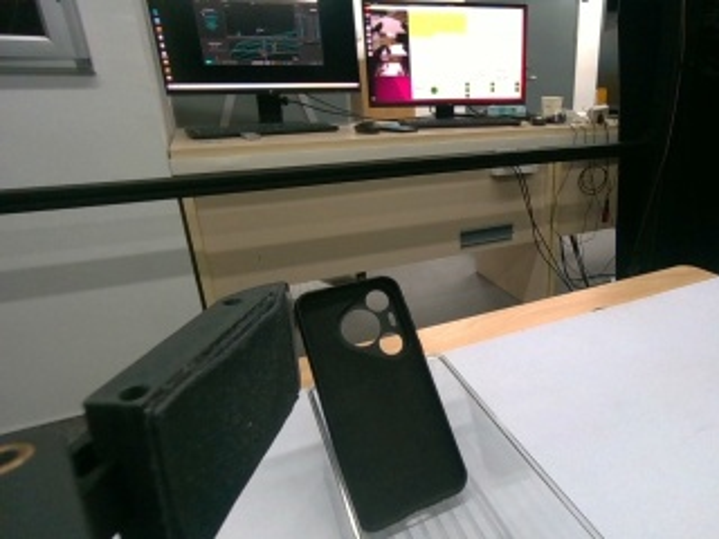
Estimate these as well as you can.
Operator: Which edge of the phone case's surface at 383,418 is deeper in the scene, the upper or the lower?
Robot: the upper edge
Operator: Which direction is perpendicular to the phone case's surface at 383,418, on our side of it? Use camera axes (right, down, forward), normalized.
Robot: x=0.10, y=-0.44, z=-0.89
